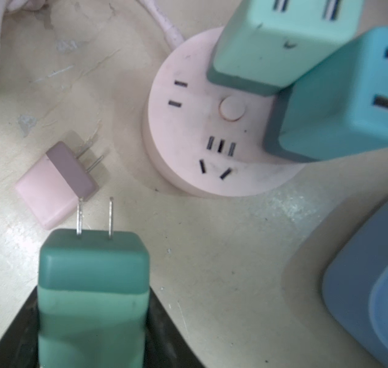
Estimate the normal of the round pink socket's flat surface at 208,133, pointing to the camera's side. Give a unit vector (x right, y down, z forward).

x=0.33, y=-0.06, z=-0.94

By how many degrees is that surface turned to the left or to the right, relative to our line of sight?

To the right by 22 degrees.

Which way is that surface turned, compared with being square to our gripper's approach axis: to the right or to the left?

To the left.

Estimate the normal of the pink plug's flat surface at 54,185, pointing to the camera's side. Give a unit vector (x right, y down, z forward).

x=0.31, y=-0.05, z=-0.95

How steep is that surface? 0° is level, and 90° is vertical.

2 degrees.

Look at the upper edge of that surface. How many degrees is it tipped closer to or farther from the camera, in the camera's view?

Farther from the camera by 2 degrees.

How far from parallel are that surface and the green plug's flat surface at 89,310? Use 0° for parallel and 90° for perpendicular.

9 degrees.

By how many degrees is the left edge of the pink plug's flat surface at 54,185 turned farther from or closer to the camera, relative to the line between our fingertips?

Farther from the camera by 9 degrees.

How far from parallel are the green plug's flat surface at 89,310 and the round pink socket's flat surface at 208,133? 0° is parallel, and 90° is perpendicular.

9 degrees.

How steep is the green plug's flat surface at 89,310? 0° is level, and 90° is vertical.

9 degrees.

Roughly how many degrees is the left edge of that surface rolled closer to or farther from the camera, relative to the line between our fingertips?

Farther from the camera by 2 degrees.

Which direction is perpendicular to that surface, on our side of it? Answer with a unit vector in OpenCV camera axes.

x=0.43, y=0.04, z=-0.90

